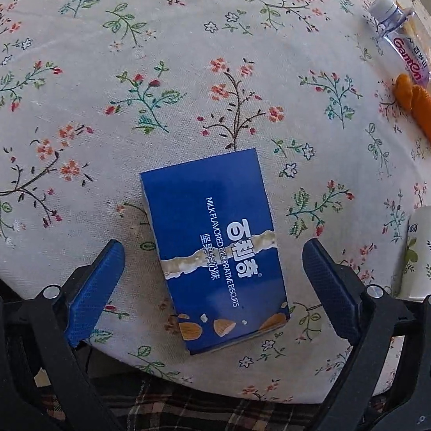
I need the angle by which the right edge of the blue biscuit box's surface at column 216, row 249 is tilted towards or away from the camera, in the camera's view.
11° away from the camera.
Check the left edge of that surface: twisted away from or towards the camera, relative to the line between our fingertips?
Towards the camera.
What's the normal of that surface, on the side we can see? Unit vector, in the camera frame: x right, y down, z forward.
(0.19, 0.03, -0.98)
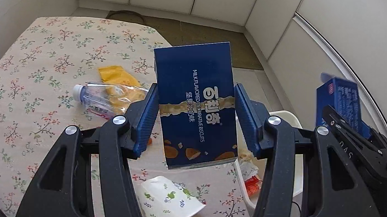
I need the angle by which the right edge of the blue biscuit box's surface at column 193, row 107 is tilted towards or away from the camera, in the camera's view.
2° away from the camera.
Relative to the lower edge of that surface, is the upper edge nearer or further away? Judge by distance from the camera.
Nearer.
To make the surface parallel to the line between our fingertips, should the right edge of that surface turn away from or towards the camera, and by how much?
Turn it 2° towards the camera.
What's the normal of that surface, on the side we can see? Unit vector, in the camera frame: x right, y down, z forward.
(0.03, 0.22, -0.98)
